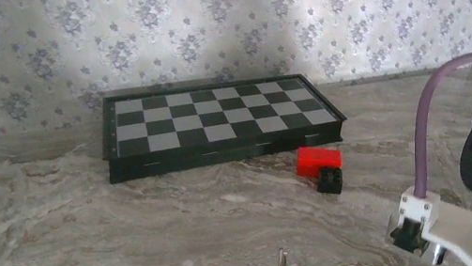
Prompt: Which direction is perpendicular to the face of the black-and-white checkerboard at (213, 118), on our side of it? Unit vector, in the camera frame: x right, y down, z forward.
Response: [-0.02, -0.85, -0.53]

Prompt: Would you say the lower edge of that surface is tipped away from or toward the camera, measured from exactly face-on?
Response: toward the camera

